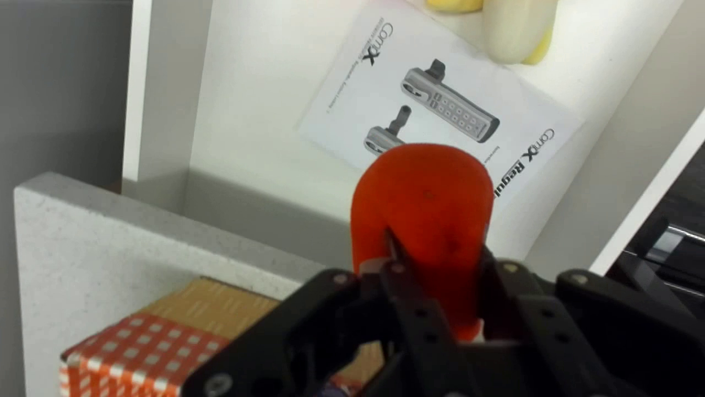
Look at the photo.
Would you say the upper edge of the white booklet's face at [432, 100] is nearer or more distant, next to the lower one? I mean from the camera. Nearer
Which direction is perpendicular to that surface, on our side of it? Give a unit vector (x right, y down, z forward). (-0.14, 0.43, -0.89)
